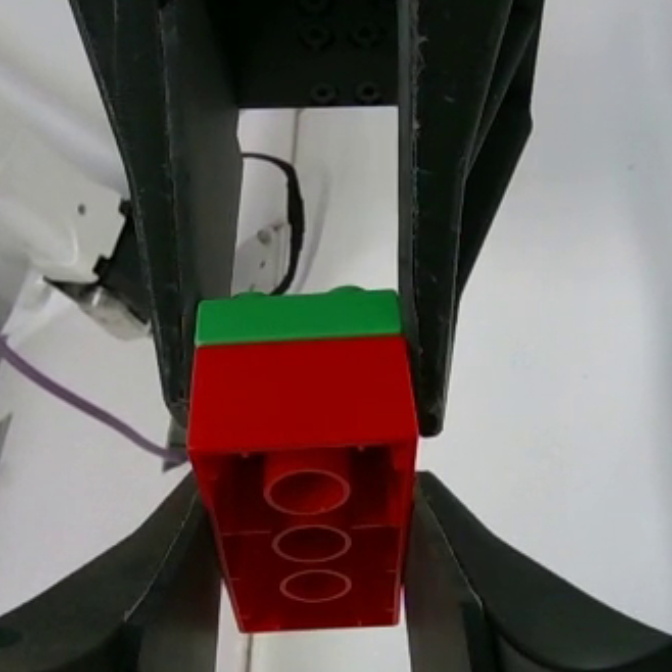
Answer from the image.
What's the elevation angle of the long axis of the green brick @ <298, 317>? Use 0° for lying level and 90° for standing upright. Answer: 44 deg.
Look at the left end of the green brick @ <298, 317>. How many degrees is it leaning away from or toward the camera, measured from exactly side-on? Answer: 0 deg.
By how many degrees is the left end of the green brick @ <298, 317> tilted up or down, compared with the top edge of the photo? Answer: 4 deg down.
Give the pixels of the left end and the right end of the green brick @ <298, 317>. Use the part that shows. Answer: <195, 323> and <400, 310>
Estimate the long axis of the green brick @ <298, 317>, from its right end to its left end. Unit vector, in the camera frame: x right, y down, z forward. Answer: [-1.00, 0.06, -0.05]
